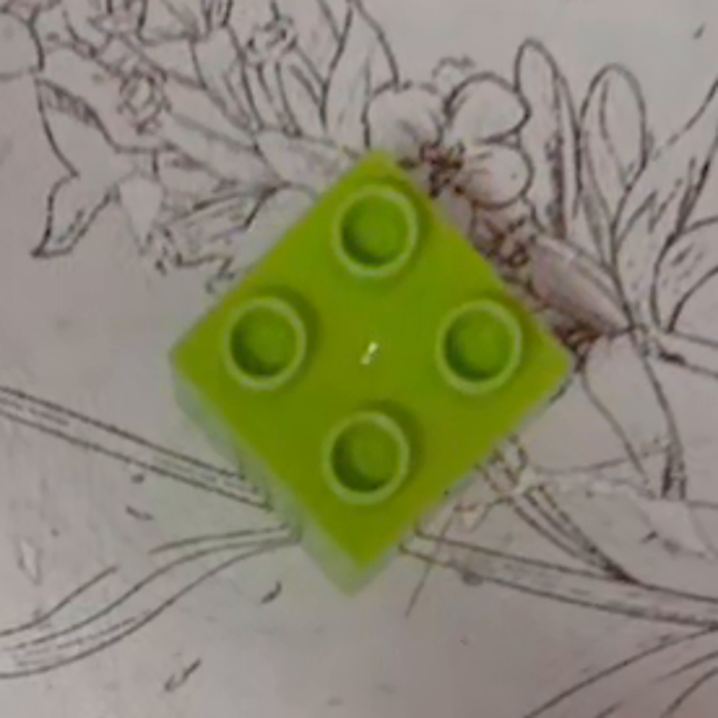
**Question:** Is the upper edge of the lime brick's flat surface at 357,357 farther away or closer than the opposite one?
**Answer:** farther away

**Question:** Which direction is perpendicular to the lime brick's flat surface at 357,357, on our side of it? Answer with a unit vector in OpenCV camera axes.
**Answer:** (0.08, -0.21, -0.97)

